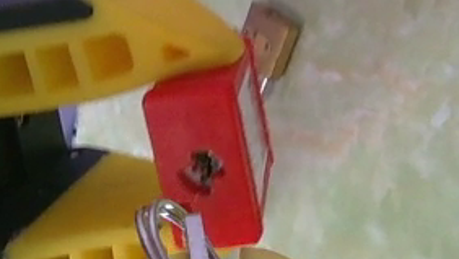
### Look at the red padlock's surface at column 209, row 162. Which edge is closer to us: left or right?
the right edge

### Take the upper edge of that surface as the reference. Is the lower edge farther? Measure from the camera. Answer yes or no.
yes

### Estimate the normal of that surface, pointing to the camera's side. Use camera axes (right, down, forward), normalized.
(-0.16, 0.38, -0.91)

